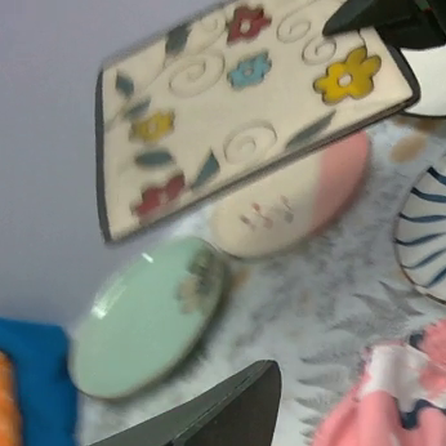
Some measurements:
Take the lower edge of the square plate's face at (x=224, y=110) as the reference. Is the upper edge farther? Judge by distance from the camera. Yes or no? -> yes
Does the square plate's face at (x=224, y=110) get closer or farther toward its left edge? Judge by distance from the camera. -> farther
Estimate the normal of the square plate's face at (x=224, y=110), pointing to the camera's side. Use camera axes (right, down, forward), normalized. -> (-0.46, -0.62, -0.64)
